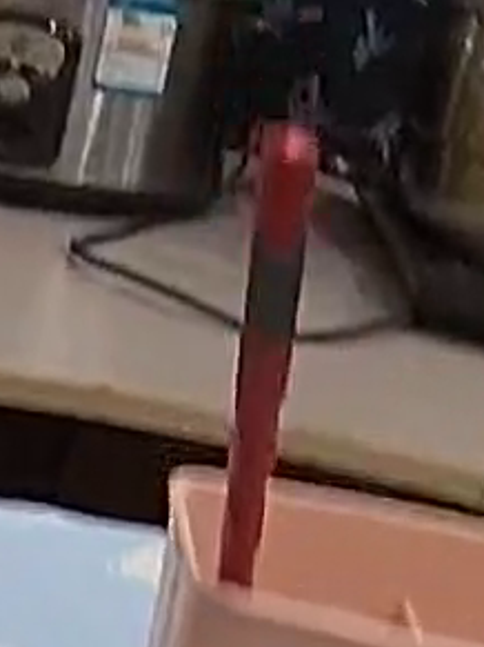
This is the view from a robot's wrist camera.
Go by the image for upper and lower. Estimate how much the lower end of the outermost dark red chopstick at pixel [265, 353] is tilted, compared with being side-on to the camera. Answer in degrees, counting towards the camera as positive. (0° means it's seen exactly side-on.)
-36
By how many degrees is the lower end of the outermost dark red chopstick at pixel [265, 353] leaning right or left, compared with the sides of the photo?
Left by 7°.
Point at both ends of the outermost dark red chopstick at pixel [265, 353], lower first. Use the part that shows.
[234, 585] and [293, 123]
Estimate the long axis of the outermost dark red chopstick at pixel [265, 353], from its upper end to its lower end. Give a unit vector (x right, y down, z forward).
(-0.10, 0.83, 0.56)
